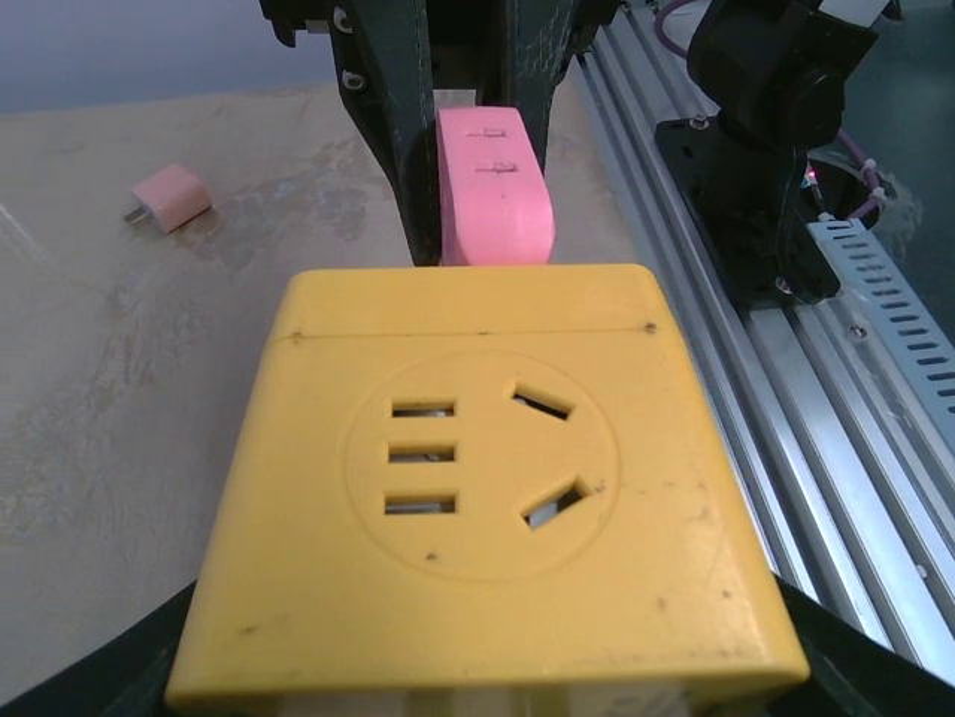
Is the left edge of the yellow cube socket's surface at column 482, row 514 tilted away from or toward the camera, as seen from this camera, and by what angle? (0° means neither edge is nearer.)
away from the camera by 1°

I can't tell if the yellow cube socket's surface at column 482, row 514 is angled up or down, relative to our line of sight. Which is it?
up

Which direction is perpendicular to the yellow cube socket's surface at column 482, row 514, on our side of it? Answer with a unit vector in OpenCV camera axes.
[-0.02, -0.68, -0.73]

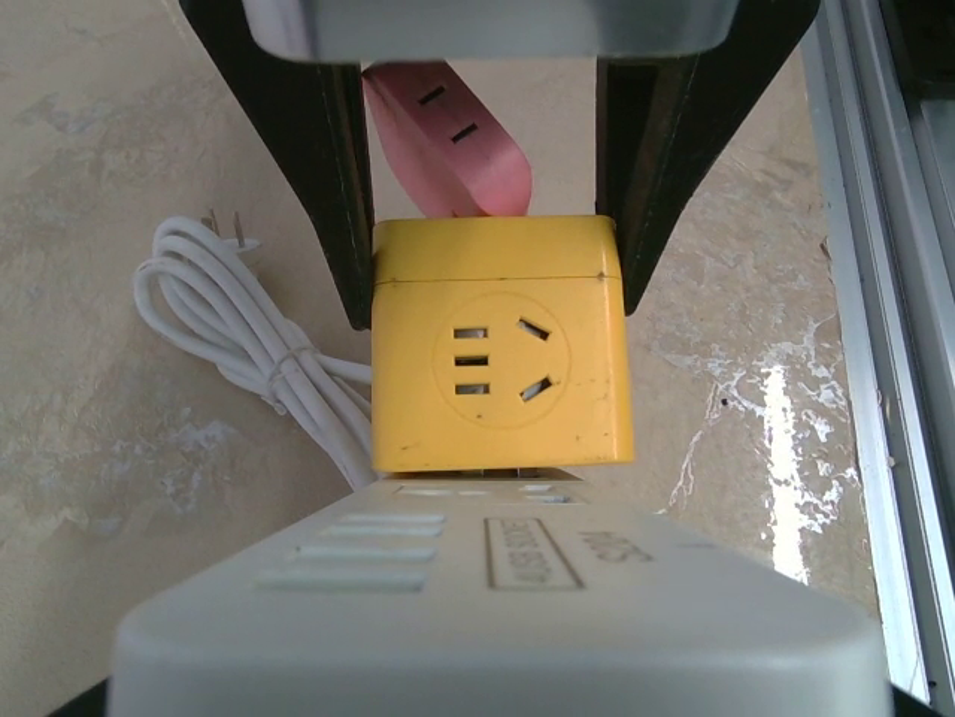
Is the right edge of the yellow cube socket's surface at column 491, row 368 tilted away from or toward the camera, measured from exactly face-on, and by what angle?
away from the camera by 3°

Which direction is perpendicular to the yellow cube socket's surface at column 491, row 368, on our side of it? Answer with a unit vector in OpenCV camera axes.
[0.03, -0.14, -0.99]

